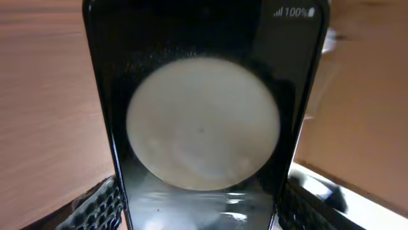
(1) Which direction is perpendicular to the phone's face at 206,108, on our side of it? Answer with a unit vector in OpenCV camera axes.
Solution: (-0.02, 0.41, -0.91)
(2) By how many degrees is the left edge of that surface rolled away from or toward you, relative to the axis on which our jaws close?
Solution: Away by 1 degree.
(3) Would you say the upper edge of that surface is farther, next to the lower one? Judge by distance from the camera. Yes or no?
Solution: No.
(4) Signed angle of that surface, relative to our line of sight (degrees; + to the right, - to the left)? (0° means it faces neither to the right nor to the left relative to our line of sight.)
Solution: 0
